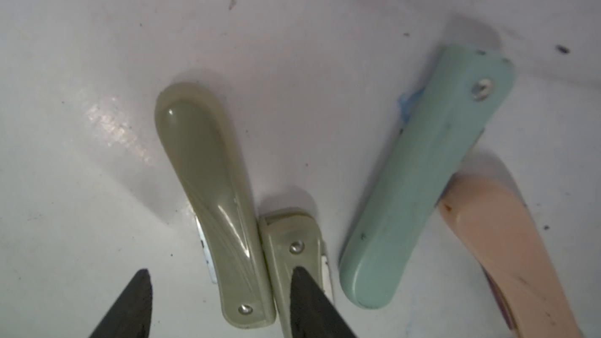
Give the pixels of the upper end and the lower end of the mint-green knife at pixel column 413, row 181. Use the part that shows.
column 482, row 49 and column 350, row 300
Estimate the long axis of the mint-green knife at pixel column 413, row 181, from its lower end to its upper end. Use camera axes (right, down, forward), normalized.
(0.36, -0.86, -0.35)
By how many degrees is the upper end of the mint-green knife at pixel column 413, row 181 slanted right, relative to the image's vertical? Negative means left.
28
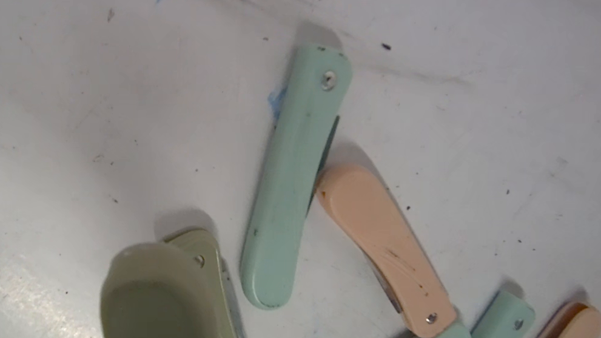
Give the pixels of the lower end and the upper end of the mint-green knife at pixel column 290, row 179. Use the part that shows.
column 253, row 304 and column 329, row 46
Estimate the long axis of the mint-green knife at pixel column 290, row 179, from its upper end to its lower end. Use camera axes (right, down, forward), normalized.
(-0.28, 0.96, 0.08)
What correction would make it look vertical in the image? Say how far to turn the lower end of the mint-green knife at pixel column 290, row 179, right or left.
turn it right by 16 deg
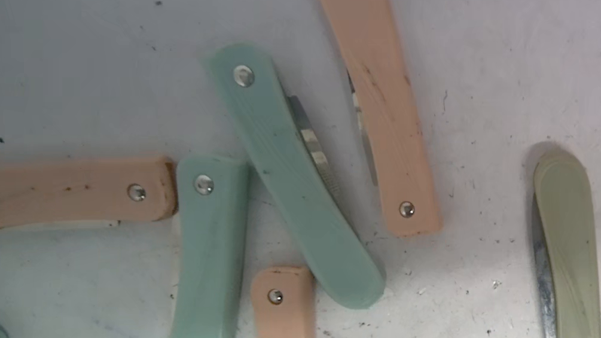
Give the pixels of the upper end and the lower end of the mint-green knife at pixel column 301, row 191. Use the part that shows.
column 223, row 47 and column 365, row 308
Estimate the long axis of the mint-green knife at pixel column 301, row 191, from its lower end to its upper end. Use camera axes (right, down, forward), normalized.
(-0.45, -0.88, 0.16)
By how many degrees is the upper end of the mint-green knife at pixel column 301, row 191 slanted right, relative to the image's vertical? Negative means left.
-28
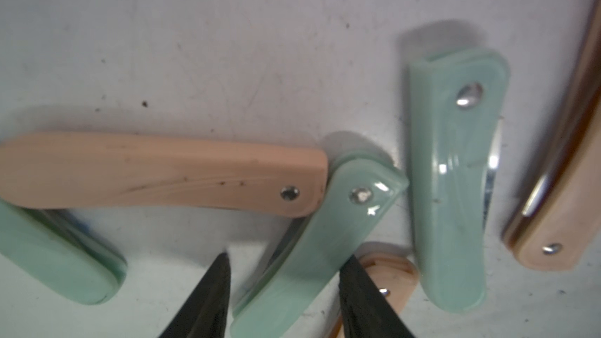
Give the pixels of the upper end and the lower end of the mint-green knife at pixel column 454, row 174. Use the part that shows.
column 459, row 50 and column 448, row 311
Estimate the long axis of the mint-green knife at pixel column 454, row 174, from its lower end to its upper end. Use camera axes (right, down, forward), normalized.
(-0.21, -0.81, -0.55)
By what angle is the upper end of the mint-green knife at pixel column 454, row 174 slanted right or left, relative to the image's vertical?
right by 2 deg
